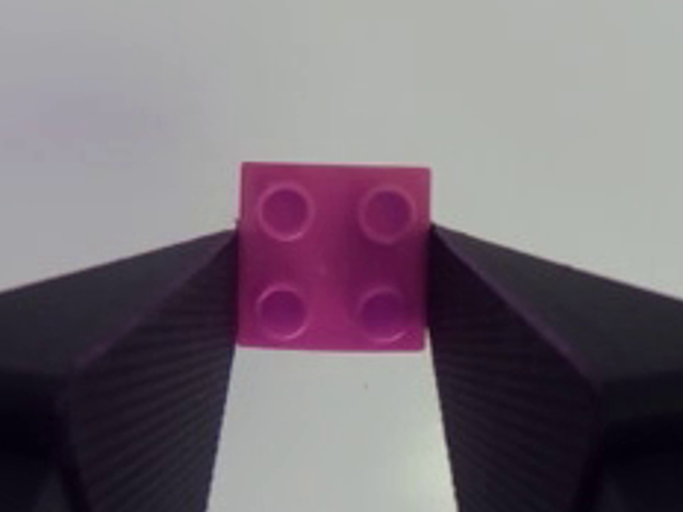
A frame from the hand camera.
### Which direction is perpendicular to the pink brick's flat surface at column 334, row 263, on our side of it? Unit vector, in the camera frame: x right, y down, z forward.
x=0.01, y=0.11, z=-0.99

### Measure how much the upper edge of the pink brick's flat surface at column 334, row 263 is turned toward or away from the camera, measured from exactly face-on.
7° toward the camera.

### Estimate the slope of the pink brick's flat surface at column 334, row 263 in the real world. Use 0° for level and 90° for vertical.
9°.

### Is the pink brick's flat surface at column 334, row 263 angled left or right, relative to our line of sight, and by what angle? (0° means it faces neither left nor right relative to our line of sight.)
0°.

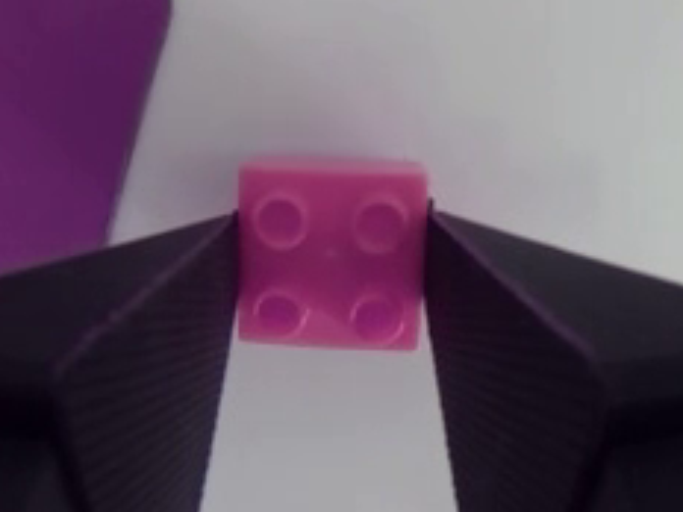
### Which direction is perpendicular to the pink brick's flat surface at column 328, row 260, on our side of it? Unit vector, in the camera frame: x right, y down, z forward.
x=-0.03, y=0.27, z=-0.96

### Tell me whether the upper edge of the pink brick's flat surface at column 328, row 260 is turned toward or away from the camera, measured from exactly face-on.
Toward the camera.

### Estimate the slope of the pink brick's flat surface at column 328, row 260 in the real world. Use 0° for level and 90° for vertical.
2°.

